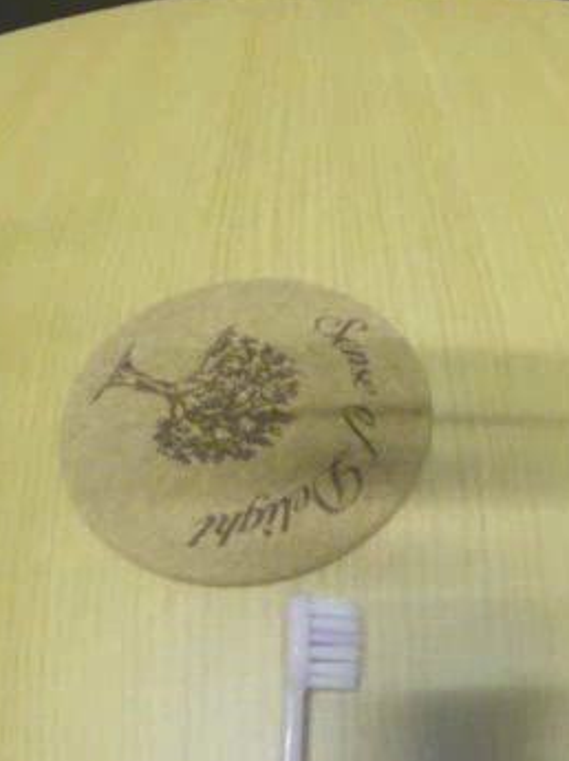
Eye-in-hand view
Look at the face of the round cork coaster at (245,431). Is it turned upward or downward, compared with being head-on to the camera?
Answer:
Up.
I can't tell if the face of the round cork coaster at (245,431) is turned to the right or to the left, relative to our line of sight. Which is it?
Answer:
Left.
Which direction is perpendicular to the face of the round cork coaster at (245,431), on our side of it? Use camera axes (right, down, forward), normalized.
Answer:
[-0.11, -0.56, -0.82]
